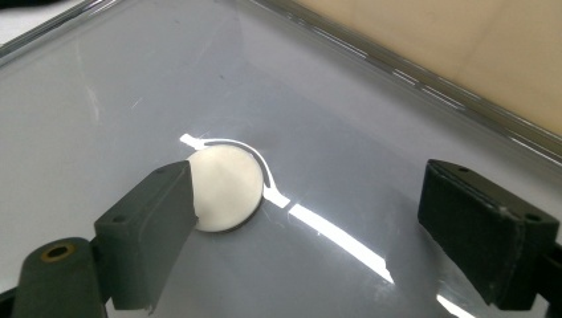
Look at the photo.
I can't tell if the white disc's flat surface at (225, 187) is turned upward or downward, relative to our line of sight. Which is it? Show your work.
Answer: Normal (right, down, forward): x=-0.04, y=-0.46, z=-0.89
Result: Upward
